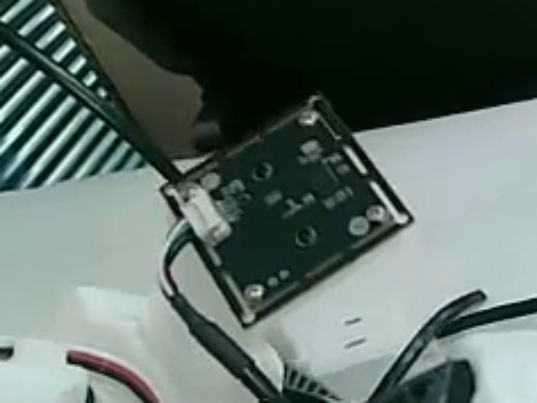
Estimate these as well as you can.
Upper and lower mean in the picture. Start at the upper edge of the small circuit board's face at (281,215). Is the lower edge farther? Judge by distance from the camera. No
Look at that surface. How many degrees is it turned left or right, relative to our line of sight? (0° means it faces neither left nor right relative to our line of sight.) 28° left
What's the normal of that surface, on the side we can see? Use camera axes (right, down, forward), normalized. x=-0.46, y=-0.28, z=-0.85
